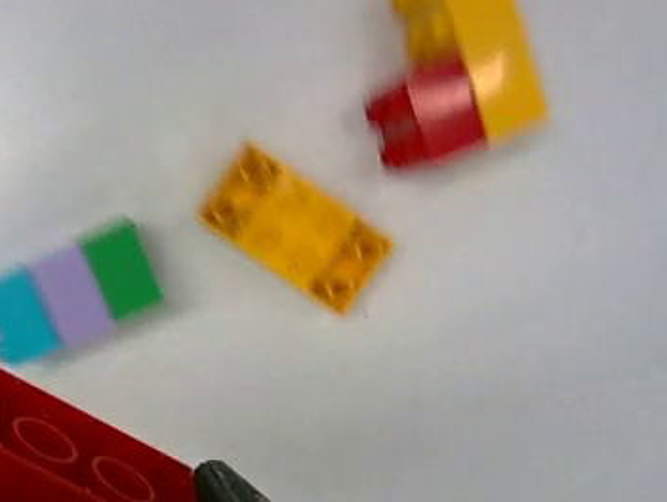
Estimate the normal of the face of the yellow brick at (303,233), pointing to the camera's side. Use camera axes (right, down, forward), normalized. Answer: (0.30, 0.02, -0.96)
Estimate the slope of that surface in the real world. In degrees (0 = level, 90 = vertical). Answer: 0°.
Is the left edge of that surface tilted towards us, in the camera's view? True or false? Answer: True.
